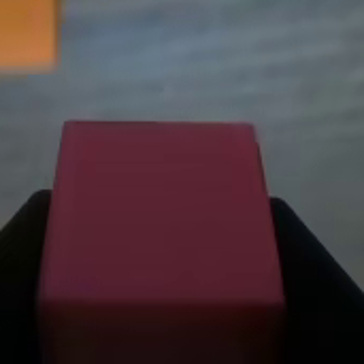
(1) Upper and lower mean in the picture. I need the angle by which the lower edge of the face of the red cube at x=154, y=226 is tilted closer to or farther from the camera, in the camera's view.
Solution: closer to the camera by 36°
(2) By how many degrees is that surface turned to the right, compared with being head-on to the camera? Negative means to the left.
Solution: 3
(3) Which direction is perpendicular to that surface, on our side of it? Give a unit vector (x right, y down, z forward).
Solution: (0.07, -0.64, -0.77)
